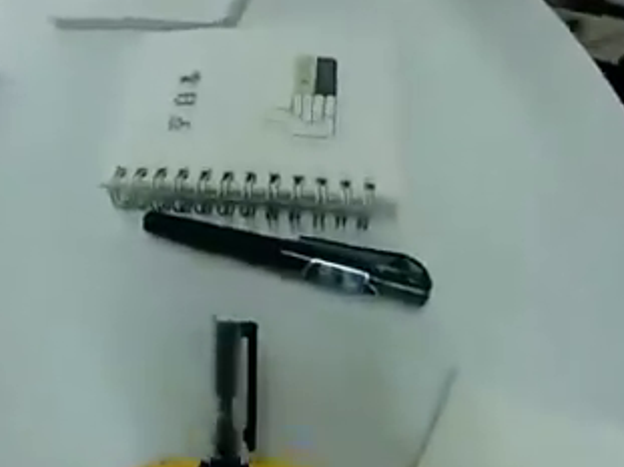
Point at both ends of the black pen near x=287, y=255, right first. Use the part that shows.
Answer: x=431, y=287 and x=142, y=224
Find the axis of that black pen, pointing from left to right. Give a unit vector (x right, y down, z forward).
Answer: x=0.98, y=0.21, z=-0.04
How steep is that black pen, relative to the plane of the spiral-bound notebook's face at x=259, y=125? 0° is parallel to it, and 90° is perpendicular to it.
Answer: 1°
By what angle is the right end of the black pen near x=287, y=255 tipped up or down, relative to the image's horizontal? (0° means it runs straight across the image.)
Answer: Down by 12°
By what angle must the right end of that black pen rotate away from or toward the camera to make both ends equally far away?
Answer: Turn it away from the camera by 6°
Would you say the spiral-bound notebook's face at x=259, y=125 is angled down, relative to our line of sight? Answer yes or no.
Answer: No
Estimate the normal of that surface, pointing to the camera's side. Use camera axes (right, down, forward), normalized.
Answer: x=0.02, y=-0.31, z=-0.95
